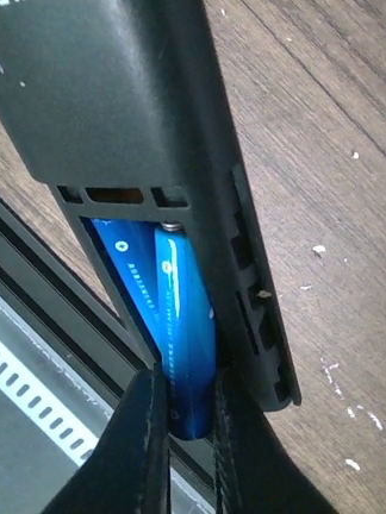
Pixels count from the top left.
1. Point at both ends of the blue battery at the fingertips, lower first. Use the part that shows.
[195, 439] and [175, 223]
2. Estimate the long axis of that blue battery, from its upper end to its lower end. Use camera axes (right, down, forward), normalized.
[0.07, 0.89, 0.44]
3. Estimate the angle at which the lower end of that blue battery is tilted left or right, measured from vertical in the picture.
Right by 5 degrees
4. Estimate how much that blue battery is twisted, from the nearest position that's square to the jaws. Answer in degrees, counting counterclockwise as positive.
3
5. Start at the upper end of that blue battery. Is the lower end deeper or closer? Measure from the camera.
Deeper
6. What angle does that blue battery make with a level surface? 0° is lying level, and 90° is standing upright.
3 degrees
